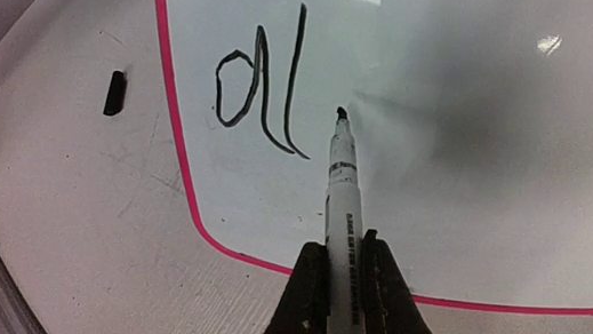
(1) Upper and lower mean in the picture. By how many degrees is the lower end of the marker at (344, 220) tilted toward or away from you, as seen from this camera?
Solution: 45° toward
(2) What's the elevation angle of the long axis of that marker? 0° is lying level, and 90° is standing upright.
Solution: 31°
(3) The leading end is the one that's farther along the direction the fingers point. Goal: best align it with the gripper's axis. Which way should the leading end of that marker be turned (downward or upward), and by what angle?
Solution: 0°
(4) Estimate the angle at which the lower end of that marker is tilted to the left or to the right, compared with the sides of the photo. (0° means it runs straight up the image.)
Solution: 1° right
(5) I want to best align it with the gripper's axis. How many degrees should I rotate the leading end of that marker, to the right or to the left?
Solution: 0°
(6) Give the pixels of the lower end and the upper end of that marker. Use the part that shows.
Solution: (347, 333) and (342, 108)
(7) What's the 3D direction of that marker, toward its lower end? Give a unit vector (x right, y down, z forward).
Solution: x=-0.09, y=0.67, z=-0.74
